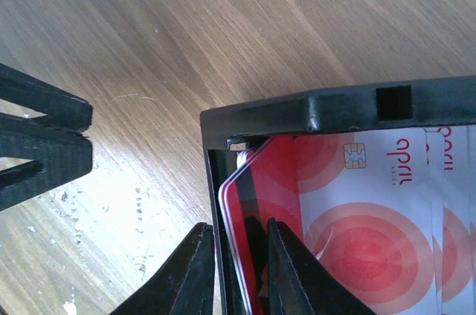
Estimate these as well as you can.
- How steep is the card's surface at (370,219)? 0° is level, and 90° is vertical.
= 3 degrees
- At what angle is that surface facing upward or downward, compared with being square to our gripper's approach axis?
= 19 degrees up
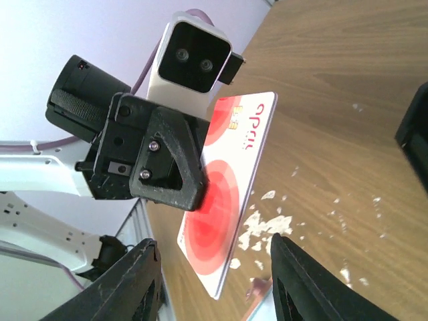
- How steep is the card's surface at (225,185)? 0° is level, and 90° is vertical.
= 14 degrees
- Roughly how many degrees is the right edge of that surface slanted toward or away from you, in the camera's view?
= 59 degrees toward
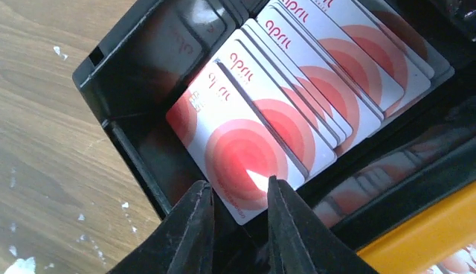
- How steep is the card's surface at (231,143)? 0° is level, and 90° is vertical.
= 5 degrees
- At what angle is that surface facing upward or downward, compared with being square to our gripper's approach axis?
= 23 degrees up
